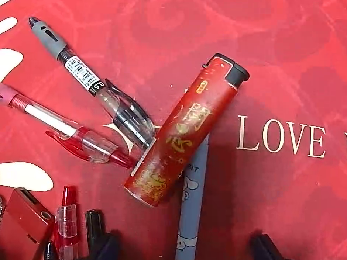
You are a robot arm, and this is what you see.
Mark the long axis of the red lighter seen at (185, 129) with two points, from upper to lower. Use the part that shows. (231, 60) and (139, 200)
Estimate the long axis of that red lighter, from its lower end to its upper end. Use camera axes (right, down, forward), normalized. x=0.54, y=-0.84, z=-0.01
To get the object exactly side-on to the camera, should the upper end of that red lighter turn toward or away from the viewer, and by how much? Turn it 1 deg toward the viewer.
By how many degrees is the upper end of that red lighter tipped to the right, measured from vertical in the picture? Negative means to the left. 33
